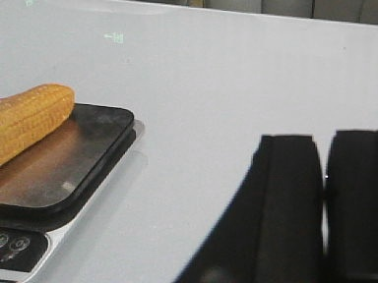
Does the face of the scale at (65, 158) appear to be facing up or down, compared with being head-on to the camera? Up
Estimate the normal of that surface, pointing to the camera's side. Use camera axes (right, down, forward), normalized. (-0.02, -0.84, -0.54)
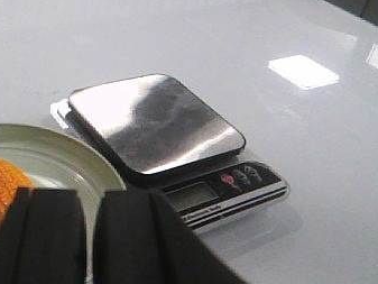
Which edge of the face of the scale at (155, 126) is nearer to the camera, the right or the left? Left
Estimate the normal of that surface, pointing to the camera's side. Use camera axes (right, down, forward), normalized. (0.23, -0.79, -0.57)
